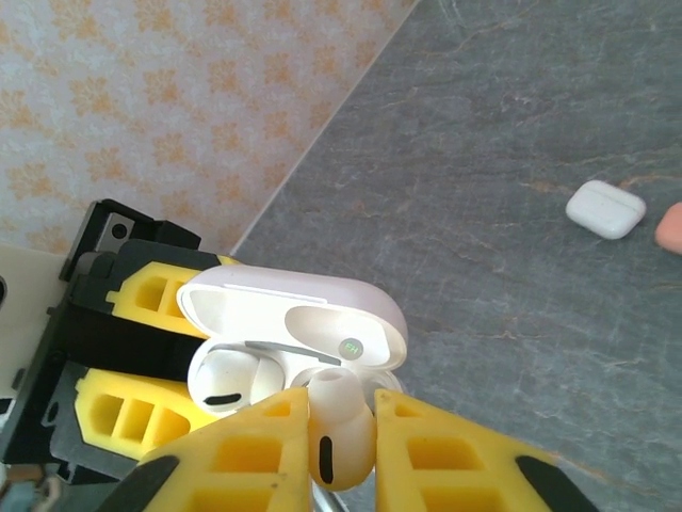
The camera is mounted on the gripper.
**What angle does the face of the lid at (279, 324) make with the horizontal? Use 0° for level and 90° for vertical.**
61 degrees

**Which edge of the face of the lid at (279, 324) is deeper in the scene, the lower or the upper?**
The lower edge

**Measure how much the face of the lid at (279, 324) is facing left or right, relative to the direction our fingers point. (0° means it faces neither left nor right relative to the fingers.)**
Left by 17 degrees

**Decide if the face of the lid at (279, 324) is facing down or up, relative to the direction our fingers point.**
Down

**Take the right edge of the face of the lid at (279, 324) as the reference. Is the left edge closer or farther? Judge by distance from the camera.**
Farther

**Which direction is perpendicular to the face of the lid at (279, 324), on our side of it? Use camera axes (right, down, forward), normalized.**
[-0.30, 0.59, -0.75]

